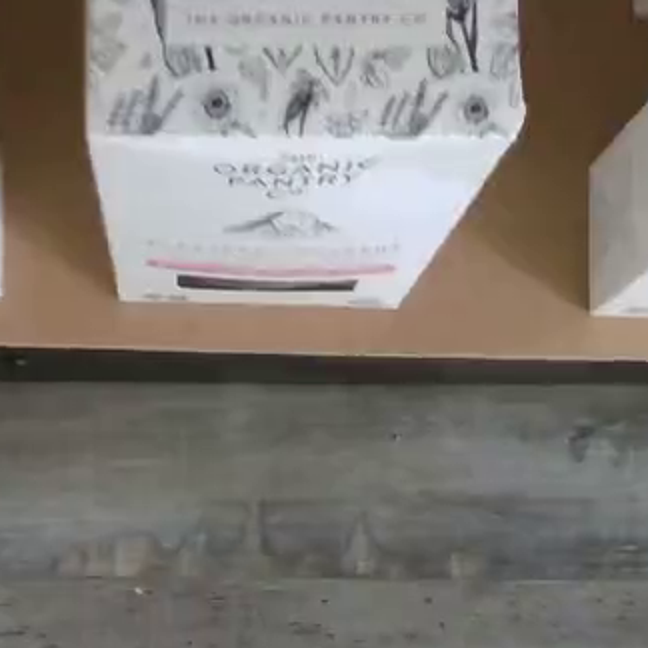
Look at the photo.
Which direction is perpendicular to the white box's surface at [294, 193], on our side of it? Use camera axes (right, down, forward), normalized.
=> [0.02, 0.97, -0.25]
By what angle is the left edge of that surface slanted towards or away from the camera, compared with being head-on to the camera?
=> 3 degrees towards
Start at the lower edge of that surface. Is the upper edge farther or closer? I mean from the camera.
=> closer
